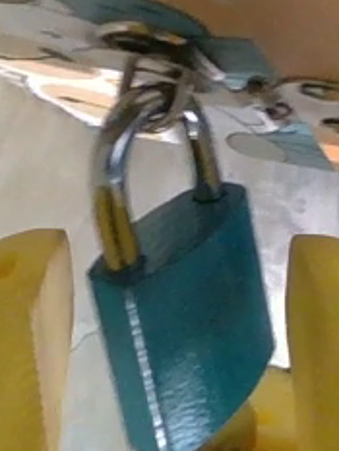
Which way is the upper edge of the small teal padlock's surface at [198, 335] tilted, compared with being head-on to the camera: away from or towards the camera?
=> Towards.
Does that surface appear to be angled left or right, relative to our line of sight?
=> Right.
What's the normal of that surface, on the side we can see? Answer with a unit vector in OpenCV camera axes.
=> [0.72, 0.17, -0.67]
